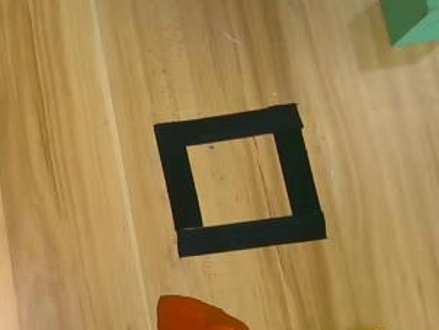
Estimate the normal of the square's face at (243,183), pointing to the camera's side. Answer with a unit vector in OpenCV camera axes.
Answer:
(0.28, -0.34, -0.90)
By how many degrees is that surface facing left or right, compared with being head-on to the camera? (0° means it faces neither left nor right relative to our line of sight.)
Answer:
19° right
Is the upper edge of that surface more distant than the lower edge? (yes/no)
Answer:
Yes
